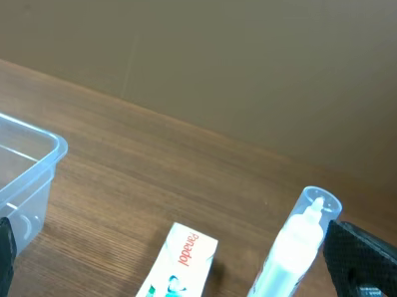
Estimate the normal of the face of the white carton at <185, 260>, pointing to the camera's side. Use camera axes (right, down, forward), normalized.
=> (0.28, -0.86, -0.43)
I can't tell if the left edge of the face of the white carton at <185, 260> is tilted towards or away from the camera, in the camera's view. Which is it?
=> Towards.
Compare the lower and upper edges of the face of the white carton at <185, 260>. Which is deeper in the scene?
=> Upper.
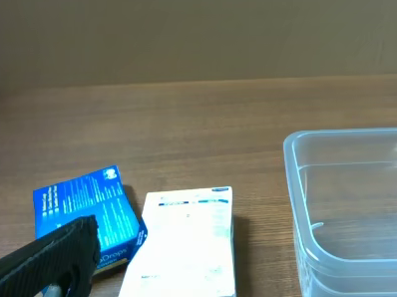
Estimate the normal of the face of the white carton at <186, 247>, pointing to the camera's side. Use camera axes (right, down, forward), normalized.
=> (-0.13, -0.81, -0.57)
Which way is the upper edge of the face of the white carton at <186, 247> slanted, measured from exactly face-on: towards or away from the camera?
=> Away.
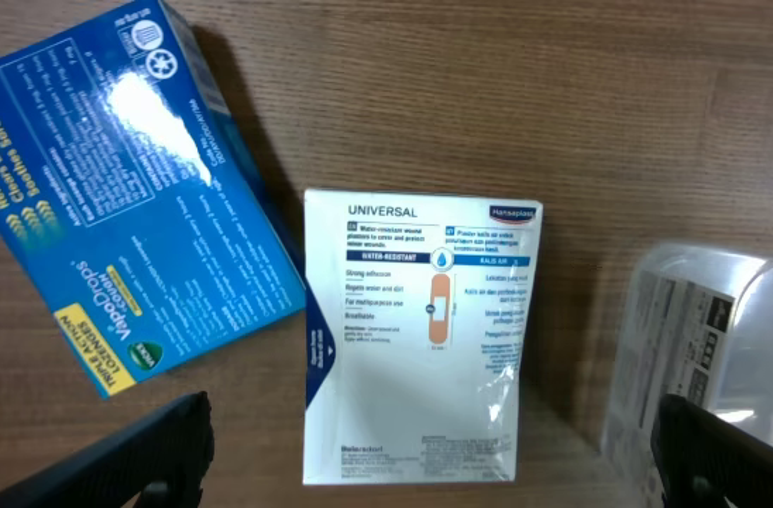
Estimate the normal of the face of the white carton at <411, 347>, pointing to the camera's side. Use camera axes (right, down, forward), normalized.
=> (-0.02, 0.15, -0.99)
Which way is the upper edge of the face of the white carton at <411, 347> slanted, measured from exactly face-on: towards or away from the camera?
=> Towards.
